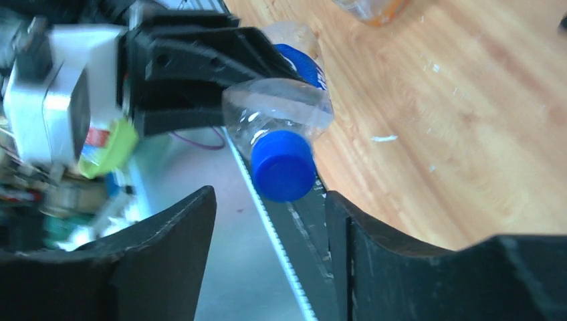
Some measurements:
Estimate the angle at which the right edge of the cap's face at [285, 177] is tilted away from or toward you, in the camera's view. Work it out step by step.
Normal (right, down, forward): (0.07, 0.53, -0.84)
Result: away by 5°
